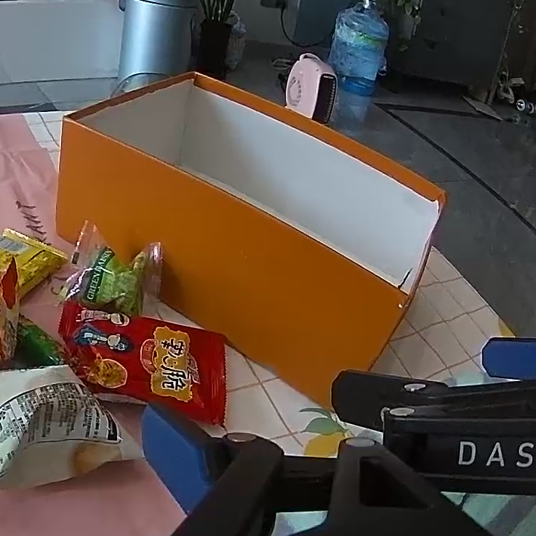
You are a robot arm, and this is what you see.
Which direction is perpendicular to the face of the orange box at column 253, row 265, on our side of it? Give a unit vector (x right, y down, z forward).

(-0.41, 0.44, -0.80)

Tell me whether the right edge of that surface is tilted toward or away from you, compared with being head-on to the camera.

toward

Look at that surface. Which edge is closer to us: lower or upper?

upper

